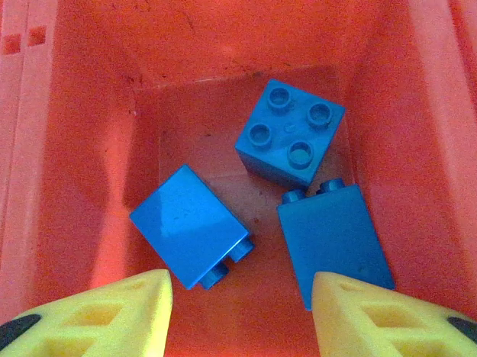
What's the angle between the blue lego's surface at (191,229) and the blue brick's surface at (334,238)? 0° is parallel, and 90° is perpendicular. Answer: 2°
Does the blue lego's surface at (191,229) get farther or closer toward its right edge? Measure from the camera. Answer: closer
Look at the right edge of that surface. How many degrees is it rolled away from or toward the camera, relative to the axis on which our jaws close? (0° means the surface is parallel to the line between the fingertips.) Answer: 7° toward the camera
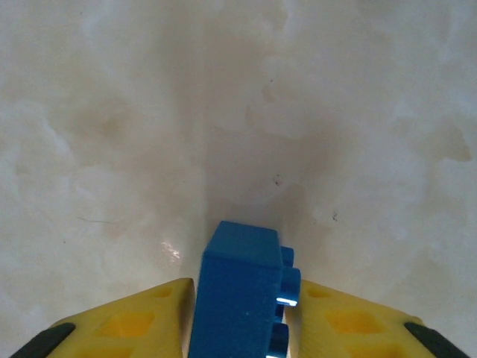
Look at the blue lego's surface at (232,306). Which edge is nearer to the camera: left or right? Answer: the right edge
